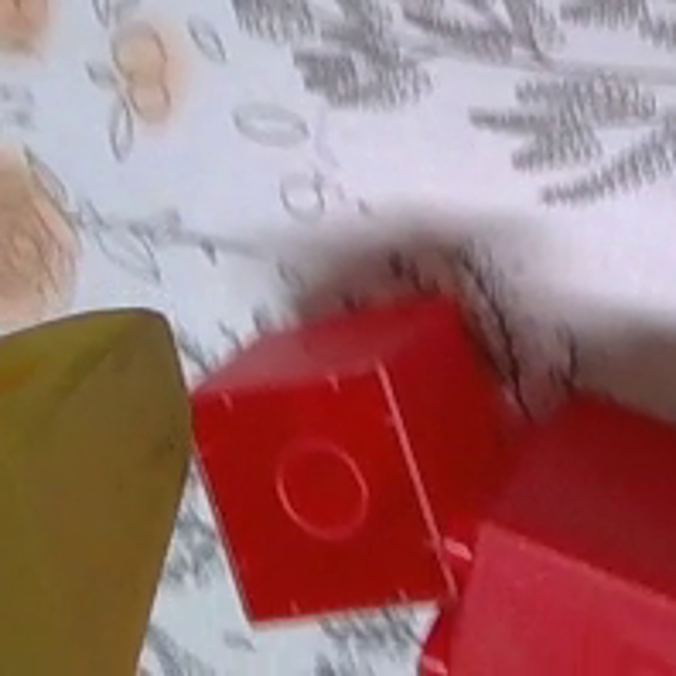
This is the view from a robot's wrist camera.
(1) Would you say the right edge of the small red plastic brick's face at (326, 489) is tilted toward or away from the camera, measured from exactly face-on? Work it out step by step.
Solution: Normal (right, down, forward): x=-0.42, y=0.47, z=-0.78
Result: toward
